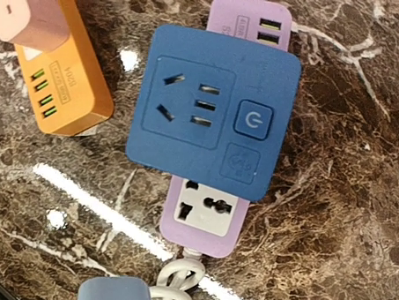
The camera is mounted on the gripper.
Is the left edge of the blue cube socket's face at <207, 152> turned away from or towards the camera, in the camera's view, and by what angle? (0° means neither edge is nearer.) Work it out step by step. Normal (right, down, forward): [-0.14, 0.02, -0.99]
Result: 7° away
